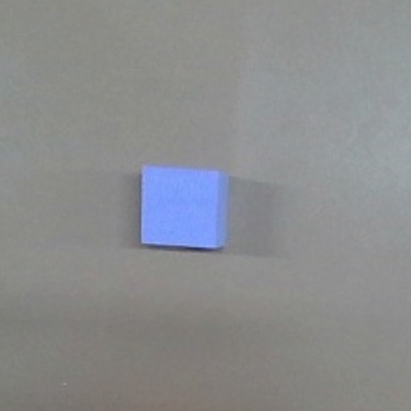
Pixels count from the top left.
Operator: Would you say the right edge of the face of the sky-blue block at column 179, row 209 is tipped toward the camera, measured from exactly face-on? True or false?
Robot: True
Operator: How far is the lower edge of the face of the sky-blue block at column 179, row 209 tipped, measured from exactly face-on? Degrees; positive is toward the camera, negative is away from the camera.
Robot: 1
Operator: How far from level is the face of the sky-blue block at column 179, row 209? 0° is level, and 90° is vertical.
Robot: 3°
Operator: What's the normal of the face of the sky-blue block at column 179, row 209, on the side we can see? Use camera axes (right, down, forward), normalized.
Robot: [-0.21, -0.03, -0.98]
